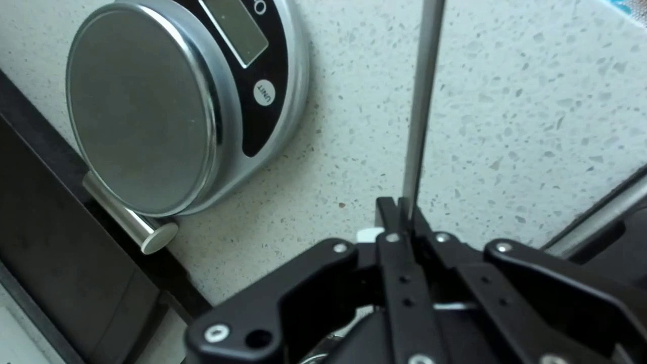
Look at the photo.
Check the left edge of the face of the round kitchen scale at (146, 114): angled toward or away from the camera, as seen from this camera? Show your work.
Normal (right, down, forward): (-0.43, 0.23, -0.87)
Result: away
